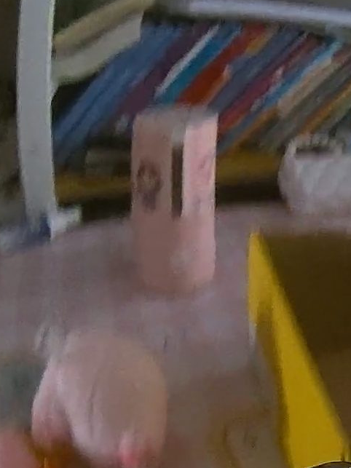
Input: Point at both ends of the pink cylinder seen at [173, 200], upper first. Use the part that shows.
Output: [173, 105] and [179, 294]
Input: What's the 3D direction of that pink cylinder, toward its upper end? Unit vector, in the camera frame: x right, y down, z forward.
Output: [-0.07, -0.90, -0.42]
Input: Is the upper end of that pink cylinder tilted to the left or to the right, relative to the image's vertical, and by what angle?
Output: 2 degrees to the left
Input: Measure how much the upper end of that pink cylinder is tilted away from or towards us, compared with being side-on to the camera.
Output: 22 degrees towards us
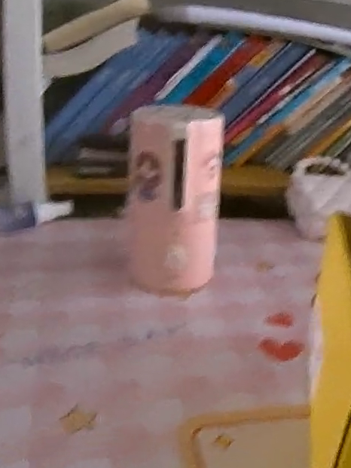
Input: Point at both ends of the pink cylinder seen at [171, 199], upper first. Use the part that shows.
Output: [174, 105] and [169, 293]
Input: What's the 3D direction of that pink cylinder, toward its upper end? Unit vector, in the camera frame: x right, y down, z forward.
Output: [0.02, -0.93, -0.37]
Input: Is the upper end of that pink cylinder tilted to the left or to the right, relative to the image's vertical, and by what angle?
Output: 1 degree to the right
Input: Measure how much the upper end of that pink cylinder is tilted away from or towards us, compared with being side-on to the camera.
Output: 18 degrees towards us
